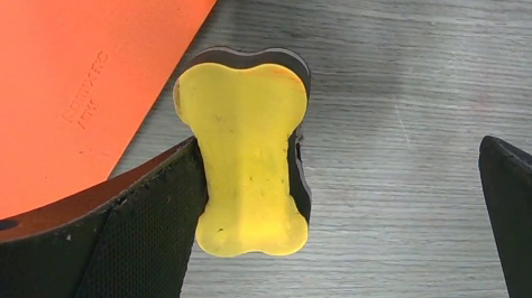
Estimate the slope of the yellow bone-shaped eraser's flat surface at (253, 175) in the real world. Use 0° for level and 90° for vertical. 10 degrees
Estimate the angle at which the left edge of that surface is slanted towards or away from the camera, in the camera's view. 7 degrees away
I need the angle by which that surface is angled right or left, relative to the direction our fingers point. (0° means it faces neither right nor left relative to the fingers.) 6 degrees right
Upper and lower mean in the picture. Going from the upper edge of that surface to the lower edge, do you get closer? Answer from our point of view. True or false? false
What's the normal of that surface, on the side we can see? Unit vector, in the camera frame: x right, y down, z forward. x=-0.07, y=0.52, z=-0.85
